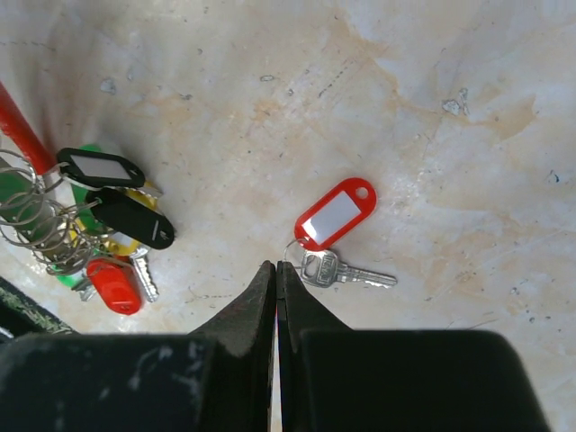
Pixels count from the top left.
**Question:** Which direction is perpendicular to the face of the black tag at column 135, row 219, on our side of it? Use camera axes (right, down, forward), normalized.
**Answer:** (0.77, -0.20, -0.60)

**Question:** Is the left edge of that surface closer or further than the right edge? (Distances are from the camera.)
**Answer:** Closer

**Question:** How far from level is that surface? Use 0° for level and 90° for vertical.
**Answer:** 69 degrees

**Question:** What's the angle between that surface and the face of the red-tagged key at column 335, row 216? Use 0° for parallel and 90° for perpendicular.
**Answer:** 69 degrees

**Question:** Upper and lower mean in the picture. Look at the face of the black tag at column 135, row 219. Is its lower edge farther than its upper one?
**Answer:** No

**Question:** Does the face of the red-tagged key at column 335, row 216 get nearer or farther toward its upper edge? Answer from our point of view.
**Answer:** Nearer

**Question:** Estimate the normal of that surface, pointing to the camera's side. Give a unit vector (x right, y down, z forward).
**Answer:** (-0.19, 0.32, -0.93)

